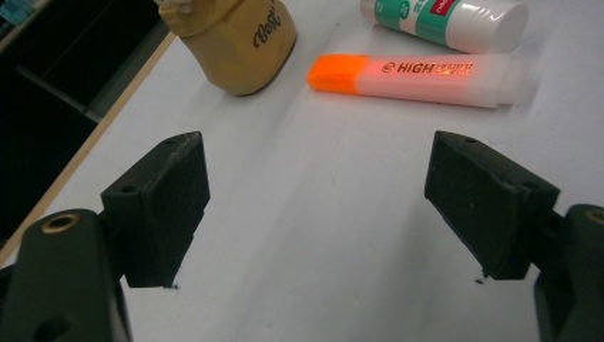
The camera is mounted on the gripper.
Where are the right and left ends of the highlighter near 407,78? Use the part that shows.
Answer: 528,82 and 307,74
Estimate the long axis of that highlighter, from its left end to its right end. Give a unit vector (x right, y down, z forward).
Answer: x=0.73, y=0.22, z=-0.64
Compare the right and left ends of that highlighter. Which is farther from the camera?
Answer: The left end.
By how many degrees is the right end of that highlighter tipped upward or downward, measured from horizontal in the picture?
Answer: Downward by 2 degrees.
